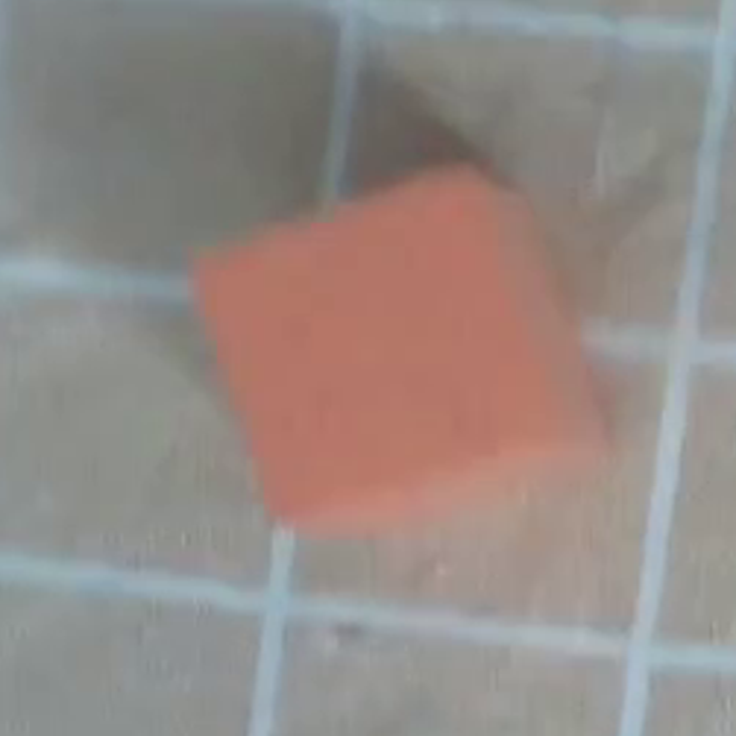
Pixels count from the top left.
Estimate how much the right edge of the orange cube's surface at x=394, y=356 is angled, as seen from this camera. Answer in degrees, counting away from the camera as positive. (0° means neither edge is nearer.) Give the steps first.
Normal (right, down, forward): (-0.26, -0.08, -0.96)
Result: -15
